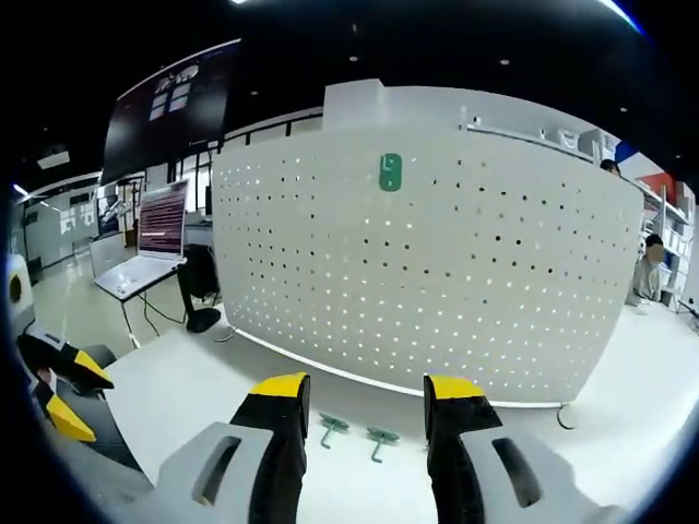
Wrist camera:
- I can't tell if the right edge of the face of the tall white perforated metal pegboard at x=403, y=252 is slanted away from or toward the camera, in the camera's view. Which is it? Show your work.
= Normal (right, down, forward): x=-0.40, y=0.26, z=-0.88
Result: Toward the camera.
